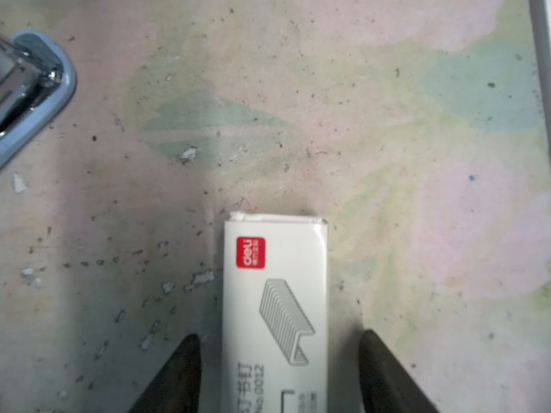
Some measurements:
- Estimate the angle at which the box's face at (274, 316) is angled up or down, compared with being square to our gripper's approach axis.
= 27° up
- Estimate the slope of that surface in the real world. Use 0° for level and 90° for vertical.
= 2°
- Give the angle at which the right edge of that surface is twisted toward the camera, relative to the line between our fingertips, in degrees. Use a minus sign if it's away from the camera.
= 5
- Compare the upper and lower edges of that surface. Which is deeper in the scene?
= The lower edge
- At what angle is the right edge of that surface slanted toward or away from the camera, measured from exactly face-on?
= 5° toward the camera
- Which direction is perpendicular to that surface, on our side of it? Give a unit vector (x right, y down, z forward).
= [-0.08, 0.09, -0.99]
